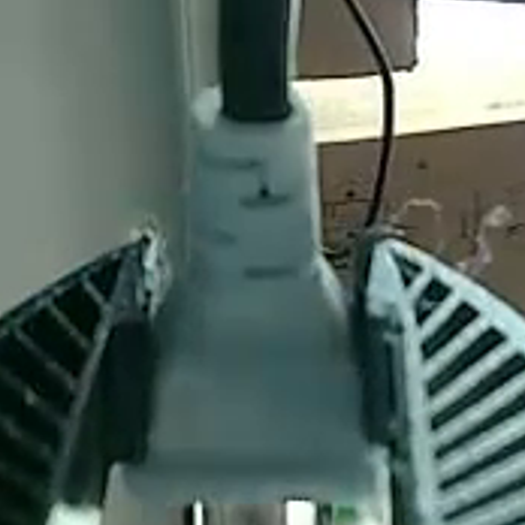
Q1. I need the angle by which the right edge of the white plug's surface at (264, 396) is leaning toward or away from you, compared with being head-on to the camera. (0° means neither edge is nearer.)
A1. 1° toward me.

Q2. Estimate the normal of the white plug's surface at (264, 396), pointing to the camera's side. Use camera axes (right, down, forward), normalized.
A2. x=-0.02, y=-0.16, z=-0.99

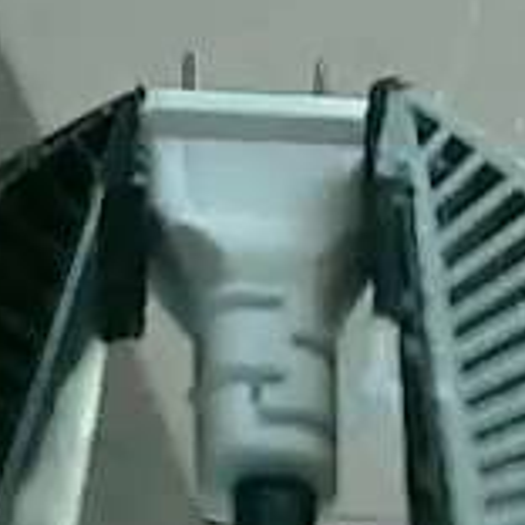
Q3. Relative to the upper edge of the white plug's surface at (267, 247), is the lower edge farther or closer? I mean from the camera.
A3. Closer.

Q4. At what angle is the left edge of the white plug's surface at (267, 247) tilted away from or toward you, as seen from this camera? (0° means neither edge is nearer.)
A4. 7° toward me.

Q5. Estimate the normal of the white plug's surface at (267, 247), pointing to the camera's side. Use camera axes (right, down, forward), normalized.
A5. x=0.10, y=-0.51, z=-0.85

